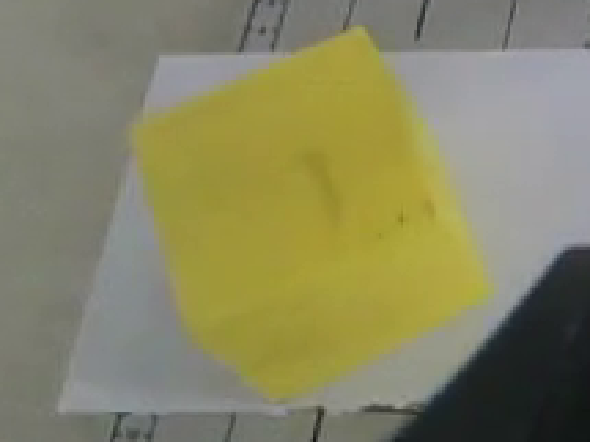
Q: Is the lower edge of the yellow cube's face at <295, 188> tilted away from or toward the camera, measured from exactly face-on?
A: toward
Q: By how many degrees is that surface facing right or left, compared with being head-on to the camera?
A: 21° left
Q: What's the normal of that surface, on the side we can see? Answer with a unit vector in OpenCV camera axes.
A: (-0.32, -0.39, -0.86)
